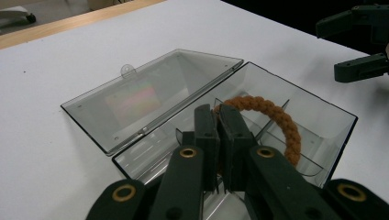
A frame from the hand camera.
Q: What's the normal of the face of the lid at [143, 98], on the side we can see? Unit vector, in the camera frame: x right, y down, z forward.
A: [0.06, -0.67, -0.74]
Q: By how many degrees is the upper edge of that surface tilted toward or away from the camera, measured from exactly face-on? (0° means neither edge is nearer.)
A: 46 degrees away from the camera.
